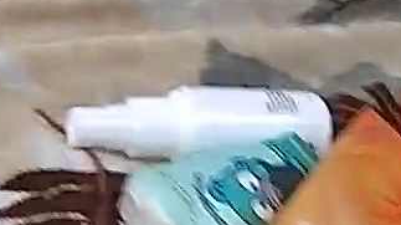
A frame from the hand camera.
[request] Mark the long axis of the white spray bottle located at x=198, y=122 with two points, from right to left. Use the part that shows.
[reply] x=331, y=108 and x=65, y=139
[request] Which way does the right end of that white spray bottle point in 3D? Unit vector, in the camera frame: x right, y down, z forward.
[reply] [0.96, -0.11, 0.26]
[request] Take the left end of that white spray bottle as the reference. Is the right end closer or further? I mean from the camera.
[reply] Further.
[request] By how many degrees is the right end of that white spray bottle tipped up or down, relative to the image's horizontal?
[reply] Up by 7 degrees.
